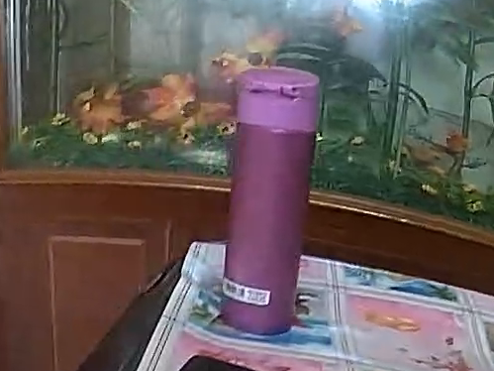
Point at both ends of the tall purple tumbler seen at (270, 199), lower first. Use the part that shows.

(255, 334) and (280, 67)

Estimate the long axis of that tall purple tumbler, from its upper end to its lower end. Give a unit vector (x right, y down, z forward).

x=-0.10, y=0.98, z=0.15

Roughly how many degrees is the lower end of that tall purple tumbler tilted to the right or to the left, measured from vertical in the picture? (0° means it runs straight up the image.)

Left by 5°.

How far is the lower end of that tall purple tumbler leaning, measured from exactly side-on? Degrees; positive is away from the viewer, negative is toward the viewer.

10

